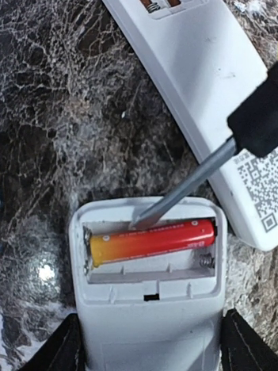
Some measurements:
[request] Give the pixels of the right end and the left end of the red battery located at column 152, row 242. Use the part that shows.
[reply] column 214, row 228 and column 89, row 253
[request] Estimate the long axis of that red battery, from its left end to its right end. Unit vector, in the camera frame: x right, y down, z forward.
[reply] (0.98, -0.18, 0.05)
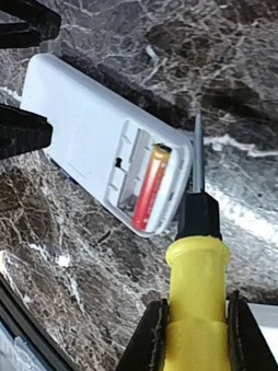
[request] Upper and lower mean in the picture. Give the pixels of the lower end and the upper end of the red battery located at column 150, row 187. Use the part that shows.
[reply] column 137, row 229 and column 163, row 146
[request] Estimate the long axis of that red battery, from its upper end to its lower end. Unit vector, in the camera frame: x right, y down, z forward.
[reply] (-0.26, 0.85, 0.46)
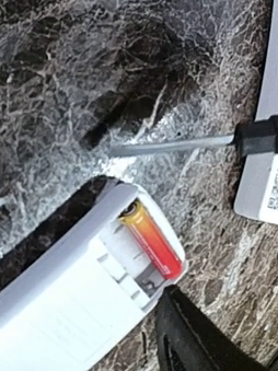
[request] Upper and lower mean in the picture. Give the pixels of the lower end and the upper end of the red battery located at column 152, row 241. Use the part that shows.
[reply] column 178, row 276 and column 127, row 206
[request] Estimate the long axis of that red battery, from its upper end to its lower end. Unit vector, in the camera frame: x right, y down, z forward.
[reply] (0.49, 0.70, 0.52)
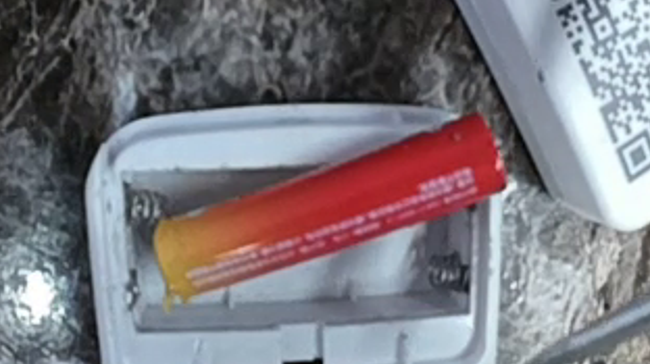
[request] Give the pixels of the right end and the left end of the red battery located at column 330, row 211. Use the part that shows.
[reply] column 498, row 147 and column 161, row 269
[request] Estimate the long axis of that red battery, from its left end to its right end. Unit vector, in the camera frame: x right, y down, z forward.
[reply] (0.93, -0.34, -0.13)
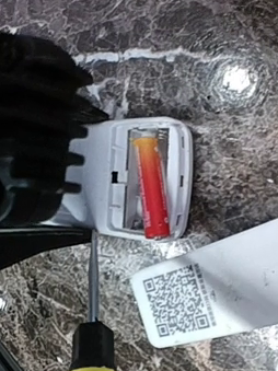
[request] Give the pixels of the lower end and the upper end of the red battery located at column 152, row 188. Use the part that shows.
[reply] column 158, row 239 and column 146, row 136
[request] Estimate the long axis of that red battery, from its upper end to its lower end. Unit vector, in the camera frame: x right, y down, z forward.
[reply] (0.10, 0.95, -0.28)
